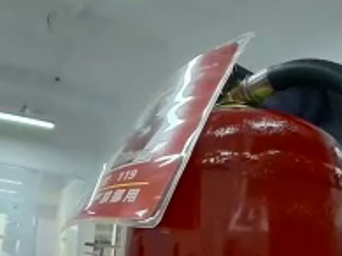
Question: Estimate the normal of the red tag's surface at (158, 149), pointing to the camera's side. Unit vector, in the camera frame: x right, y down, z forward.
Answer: (-0.56, -0.71, -0.43)

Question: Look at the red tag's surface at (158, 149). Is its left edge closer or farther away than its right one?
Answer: farther away

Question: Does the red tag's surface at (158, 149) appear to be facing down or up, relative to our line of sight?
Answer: up

